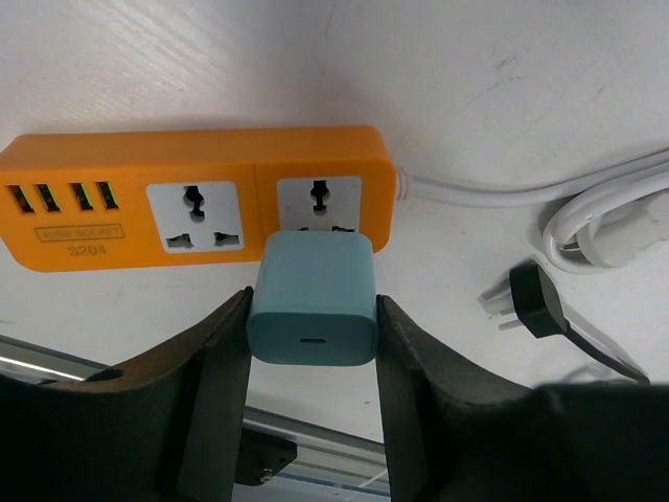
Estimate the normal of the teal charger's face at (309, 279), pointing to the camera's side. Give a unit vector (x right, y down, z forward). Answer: [0.03, -0.78, -0.62]
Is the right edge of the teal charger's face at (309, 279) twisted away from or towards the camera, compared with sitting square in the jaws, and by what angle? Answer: 1 deg away
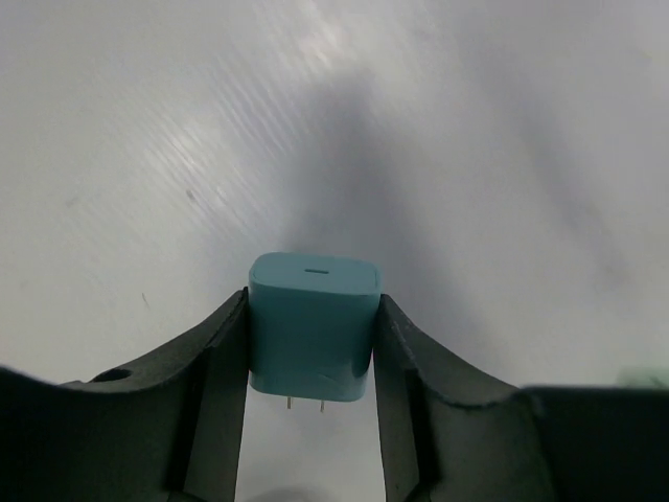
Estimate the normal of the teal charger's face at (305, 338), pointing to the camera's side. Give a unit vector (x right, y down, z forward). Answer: [-0.01, 0.37, -0.93]
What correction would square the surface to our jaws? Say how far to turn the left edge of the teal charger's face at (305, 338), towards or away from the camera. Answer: 0 deg
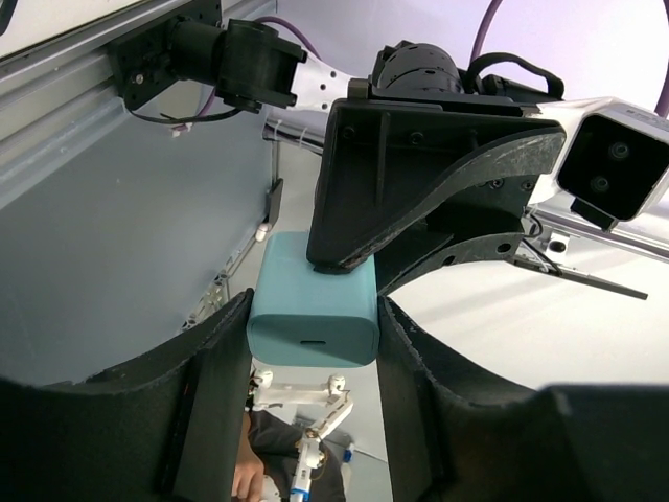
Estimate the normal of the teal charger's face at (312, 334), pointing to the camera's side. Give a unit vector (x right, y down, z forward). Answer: [-0.03, 0.61, -0.79]
